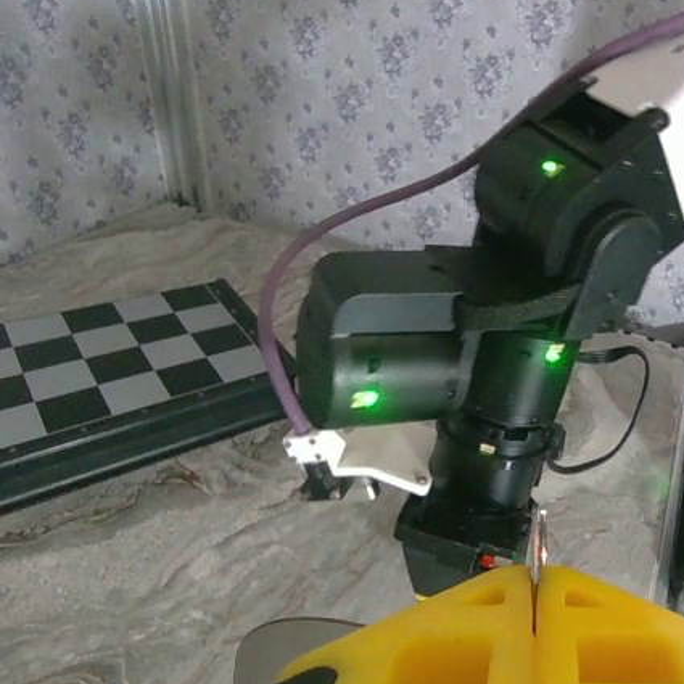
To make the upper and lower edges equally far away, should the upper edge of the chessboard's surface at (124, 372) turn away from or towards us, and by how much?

Turn it 54 deg towards us.

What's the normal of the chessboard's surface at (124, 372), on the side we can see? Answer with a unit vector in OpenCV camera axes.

[0.00, -0.83, -0.56]

